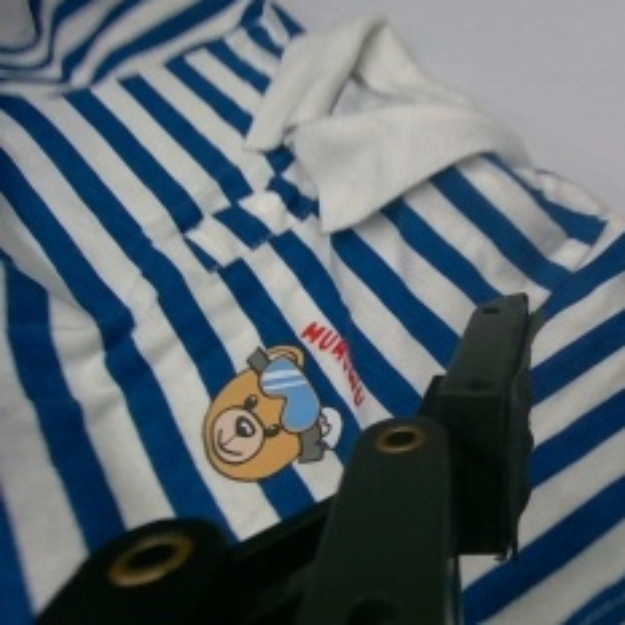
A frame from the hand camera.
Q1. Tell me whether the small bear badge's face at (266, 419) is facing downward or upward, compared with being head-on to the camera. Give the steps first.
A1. Normal (right, down, forward): [-0.36, -0.54, -0.77]
Result: up

